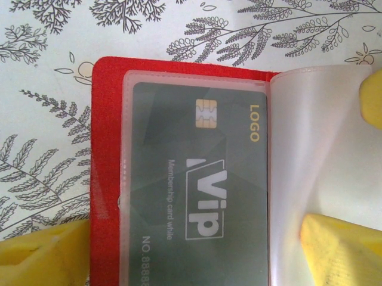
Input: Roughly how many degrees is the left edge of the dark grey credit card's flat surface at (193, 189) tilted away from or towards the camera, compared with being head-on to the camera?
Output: Towards the camera by 12°
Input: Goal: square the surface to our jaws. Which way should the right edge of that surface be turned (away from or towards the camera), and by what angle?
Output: Turn it towards the camera by 12°
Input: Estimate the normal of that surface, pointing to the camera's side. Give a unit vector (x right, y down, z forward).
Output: (0.19, -0.07, -0.98)
